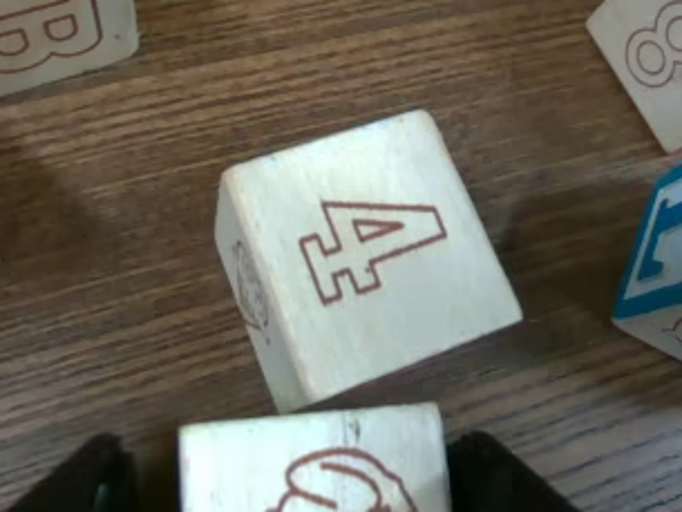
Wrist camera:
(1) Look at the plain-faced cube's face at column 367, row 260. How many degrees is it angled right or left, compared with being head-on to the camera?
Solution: right by 14°
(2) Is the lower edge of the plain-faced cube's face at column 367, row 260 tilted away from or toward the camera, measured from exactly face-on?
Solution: toward the camera
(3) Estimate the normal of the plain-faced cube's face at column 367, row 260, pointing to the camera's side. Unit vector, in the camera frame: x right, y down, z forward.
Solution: (0.20, -0.26, -0.94)
